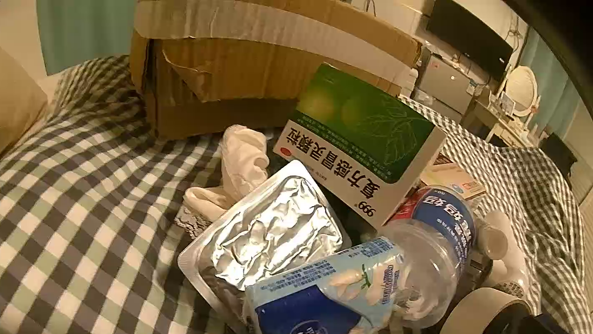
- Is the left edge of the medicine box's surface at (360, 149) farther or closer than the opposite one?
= Farther.
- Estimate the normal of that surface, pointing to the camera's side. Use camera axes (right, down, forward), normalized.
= x=-0.47, y=0.03, z=-0.88
